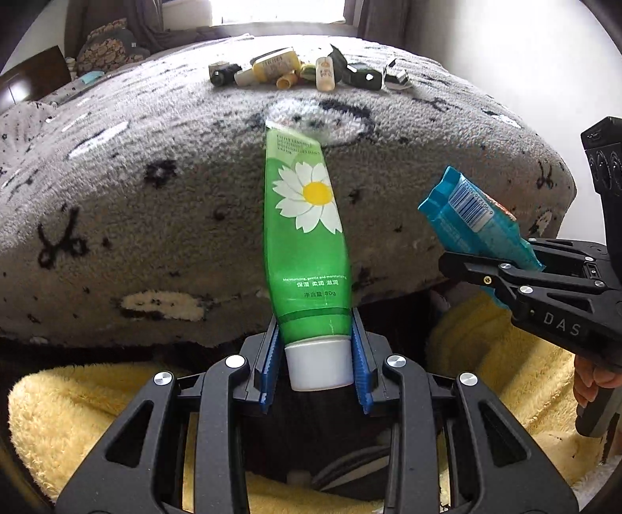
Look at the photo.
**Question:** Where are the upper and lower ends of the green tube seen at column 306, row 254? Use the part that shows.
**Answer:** column 289, row 118 and column 325, row 389

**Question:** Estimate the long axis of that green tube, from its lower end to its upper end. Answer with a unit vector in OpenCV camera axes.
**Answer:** [-0.13, -0.88, 0.46]

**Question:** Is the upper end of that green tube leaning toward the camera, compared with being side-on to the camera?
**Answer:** No.

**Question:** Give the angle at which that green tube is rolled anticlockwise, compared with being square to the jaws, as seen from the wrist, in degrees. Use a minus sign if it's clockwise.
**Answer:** 11

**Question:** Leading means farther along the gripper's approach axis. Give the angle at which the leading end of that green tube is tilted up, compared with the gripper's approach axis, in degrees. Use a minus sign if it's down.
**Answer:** 47

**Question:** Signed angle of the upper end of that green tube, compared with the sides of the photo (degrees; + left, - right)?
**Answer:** 8

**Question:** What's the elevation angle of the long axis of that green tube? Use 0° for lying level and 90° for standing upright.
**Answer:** 6°.

